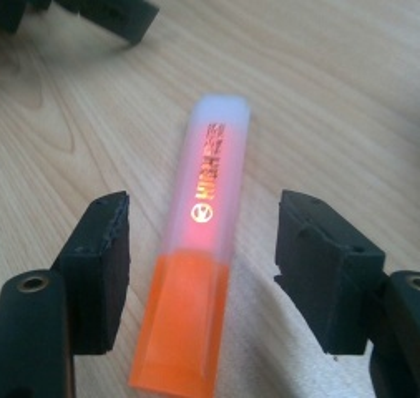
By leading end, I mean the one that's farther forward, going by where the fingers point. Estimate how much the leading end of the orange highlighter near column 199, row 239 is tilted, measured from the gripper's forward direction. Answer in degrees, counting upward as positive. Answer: 39
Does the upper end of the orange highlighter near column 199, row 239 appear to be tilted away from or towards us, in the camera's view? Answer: away
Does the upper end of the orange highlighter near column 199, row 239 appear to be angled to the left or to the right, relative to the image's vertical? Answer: right
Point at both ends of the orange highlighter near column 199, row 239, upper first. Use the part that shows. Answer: column 224, row 94 and column 172, row 396
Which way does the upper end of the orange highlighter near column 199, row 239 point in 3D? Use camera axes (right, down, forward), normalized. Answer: x=0.13, y=-0.83, z=0.55
